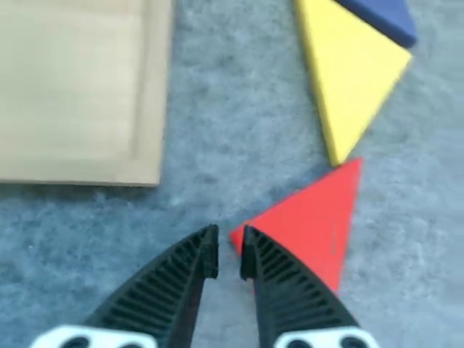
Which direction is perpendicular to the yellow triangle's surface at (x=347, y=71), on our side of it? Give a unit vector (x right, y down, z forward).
x=0.15, y=-0.21, z=-0.97
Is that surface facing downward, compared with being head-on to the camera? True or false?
False.
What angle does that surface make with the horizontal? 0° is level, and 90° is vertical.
3°.
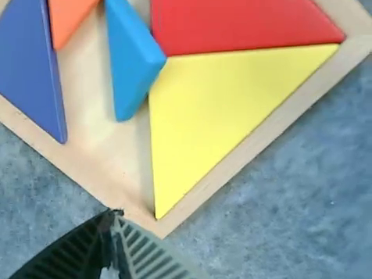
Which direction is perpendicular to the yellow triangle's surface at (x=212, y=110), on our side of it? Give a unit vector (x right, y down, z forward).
x=0.07, y=0.30, z=-0.95
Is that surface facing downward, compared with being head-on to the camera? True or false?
True.
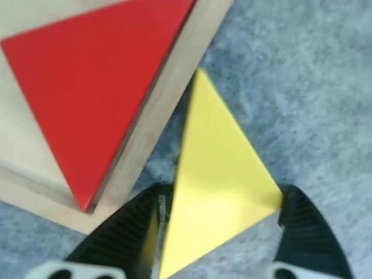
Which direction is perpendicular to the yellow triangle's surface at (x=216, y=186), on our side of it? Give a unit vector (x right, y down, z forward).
x=-0.02, y=0.32, z=-0.95
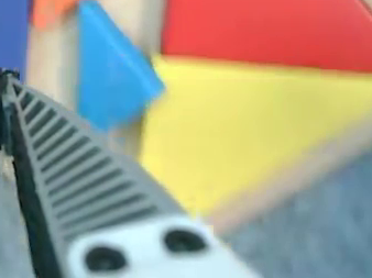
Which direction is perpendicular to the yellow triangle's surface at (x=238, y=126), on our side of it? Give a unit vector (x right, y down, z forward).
x=0.17, y=0.47, z=-0.87
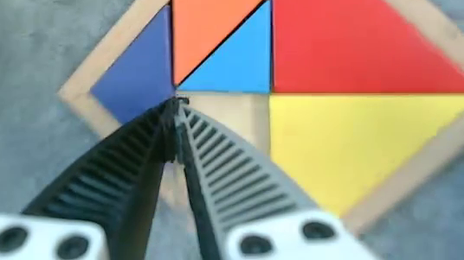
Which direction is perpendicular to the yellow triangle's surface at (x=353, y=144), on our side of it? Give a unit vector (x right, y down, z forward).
x=-0.09, y=0.31, z=-0.94
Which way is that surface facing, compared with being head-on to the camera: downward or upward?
Down.
